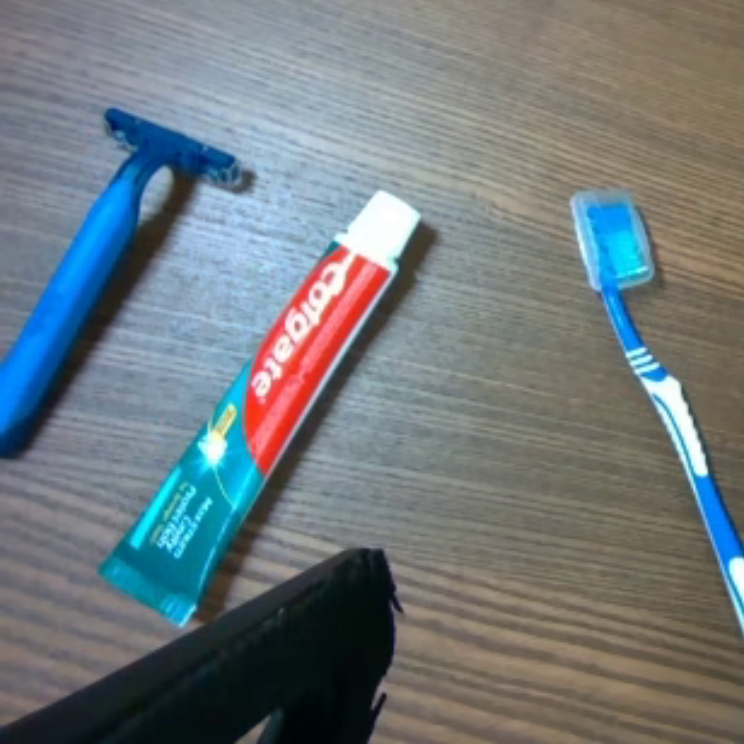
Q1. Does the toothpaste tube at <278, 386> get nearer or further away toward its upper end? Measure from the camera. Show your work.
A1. Ends: upper <396, 197>; lower <136, 611>
Axis, lower to upper (right, down, forward): (0.47, -0.88, -0.09)
Result: Nearer.

